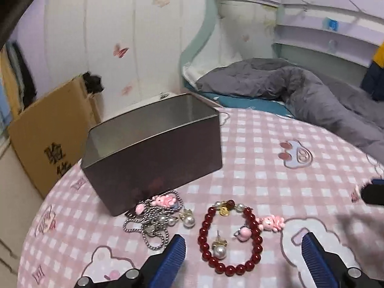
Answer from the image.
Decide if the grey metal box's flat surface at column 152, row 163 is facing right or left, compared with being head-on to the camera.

right

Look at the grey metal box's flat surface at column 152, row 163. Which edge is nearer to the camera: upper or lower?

upper

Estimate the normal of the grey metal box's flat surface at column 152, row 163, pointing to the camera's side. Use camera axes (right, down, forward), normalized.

(0.38, 0.45, -0.81)

